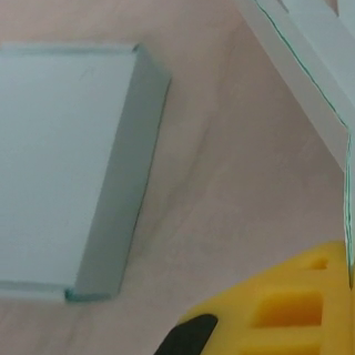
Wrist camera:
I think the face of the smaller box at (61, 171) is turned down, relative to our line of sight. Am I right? no
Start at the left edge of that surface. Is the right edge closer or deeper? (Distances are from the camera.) closer
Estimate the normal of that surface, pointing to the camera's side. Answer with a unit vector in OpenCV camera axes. (-0.41, -0.24, -0.88)
